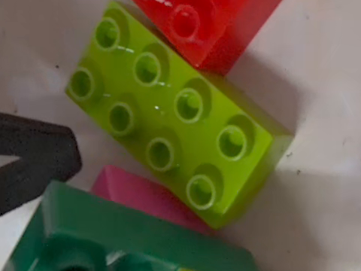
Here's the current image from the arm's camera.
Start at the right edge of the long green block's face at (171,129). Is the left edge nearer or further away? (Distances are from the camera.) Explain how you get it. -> Normal (right, down, forward): (-0.50, -0.02, -0.87)
Result: further away
